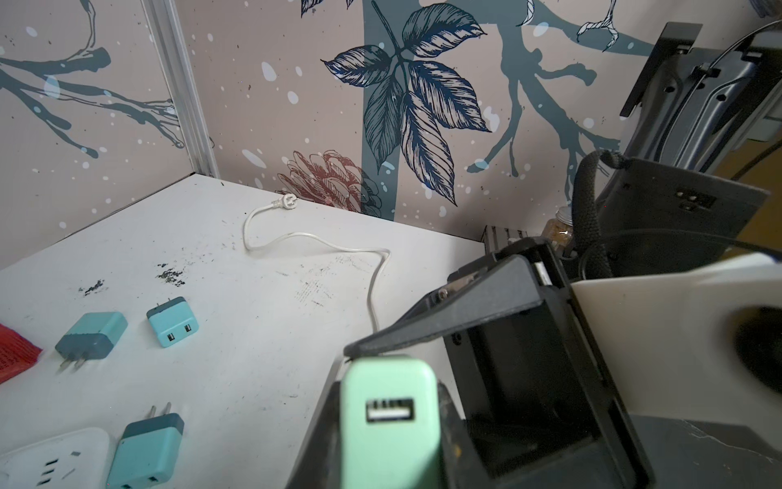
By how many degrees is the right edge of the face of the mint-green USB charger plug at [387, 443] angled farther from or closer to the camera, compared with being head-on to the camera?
farther from the camera by 1 degree
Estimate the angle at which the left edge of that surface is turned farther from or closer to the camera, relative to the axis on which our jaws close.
closer to the camera by 1 degree
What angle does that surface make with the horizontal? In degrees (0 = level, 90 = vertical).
34 degrees
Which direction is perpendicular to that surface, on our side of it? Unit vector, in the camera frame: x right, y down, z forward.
x=0.04, y=-0.33, z=-0.94
